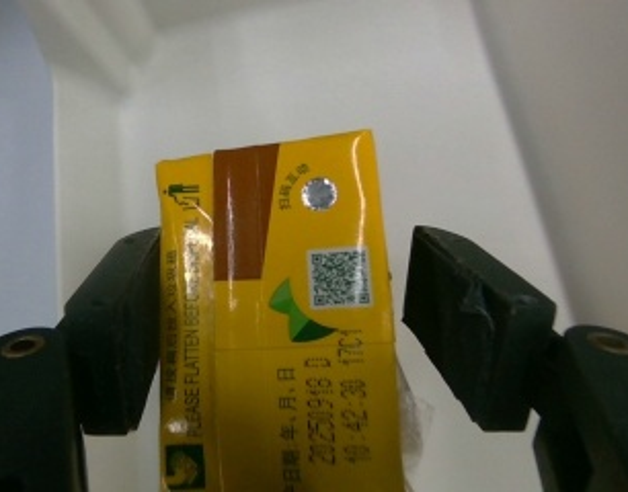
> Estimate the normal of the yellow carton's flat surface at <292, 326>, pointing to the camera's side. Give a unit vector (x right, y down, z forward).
(-0.05, -0.20, -0.98)
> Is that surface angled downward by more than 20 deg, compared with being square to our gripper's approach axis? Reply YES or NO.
NO
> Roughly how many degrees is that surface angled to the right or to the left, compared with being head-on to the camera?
6 deg left.
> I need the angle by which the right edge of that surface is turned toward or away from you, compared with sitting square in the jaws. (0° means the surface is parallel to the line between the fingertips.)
10 deg toward.
